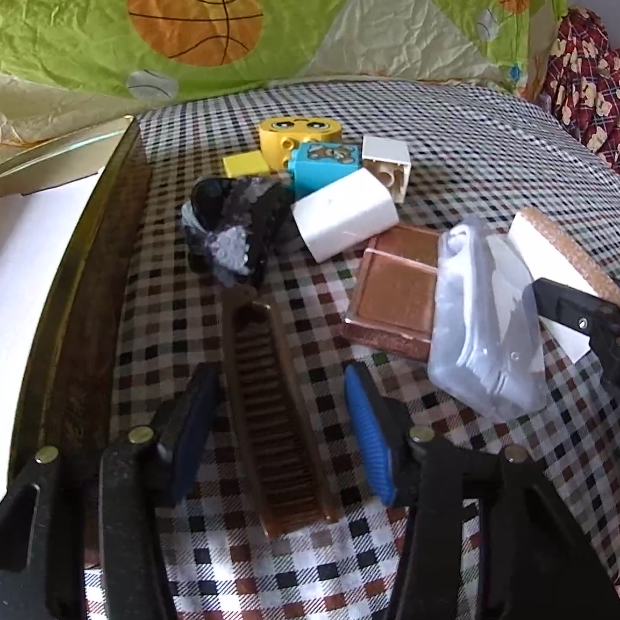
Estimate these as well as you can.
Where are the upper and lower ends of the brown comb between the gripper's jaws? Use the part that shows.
<242, 284> and <297, 533>
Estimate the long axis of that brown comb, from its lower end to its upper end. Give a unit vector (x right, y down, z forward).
(-0.27, -0.78, 0.57)
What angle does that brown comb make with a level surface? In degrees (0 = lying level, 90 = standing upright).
0°
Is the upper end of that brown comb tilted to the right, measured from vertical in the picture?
No
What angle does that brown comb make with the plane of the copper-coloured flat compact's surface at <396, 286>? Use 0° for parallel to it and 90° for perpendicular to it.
0°
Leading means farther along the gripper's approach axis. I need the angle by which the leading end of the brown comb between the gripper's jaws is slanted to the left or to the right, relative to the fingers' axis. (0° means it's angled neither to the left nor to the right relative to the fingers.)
To the left by 14°
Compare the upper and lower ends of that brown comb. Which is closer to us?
The lower end
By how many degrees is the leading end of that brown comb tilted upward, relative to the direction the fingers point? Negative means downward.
33
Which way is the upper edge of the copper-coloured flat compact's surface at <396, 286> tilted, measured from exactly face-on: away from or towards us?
Away from us
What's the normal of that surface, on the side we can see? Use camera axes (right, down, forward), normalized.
(0.02, -0.60, -0.80)
